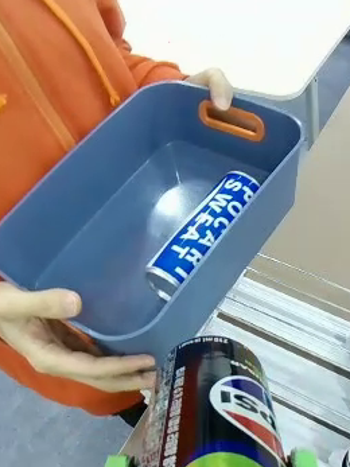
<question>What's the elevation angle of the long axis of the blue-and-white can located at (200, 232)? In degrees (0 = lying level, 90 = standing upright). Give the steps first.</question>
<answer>Ends: upper (250, 175); lower (152, 290)
Axis, lower to upper (right, down, forward): x=0.59, y=-0.68, z=0.42
Up: x=-0.23, y=-0.61, z=-0.76
Result: 2°</answer>
